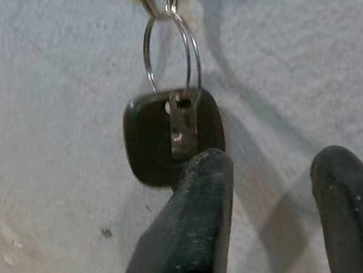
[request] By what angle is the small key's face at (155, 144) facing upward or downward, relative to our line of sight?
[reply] 17° downward
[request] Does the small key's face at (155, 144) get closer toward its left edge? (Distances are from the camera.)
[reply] no
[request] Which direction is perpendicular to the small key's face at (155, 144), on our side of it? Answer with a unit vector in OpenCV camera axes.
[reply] x=-0.17, y=0.27, z=-0.95
